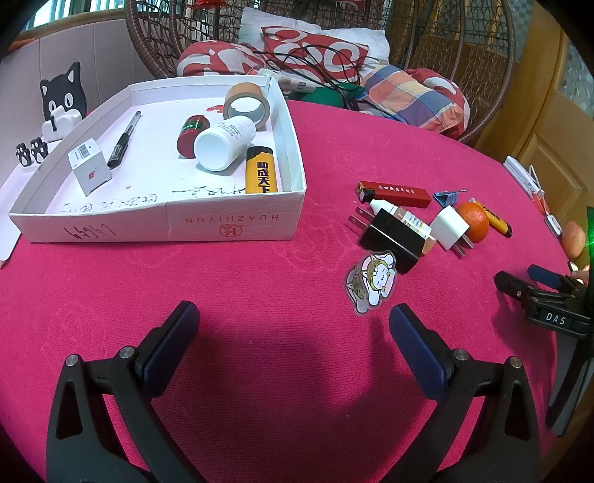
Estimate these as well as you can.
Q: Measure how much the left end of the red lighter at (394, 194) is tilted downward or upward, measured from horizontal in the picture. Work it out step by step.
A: Ends: left (356, 189); right (431, 200)
Result: up by 8°
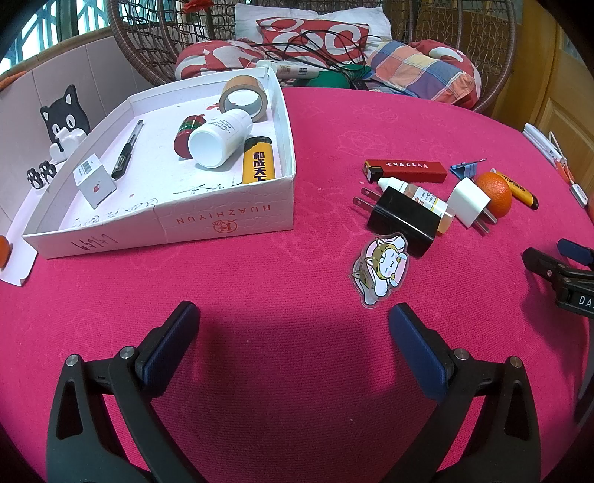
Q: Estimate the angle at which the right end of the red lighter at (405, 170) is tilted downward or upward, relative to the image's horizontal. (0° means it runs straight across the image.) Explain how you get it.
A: Ends: right (447, 175); left (363, 168)
Result: down by 5°
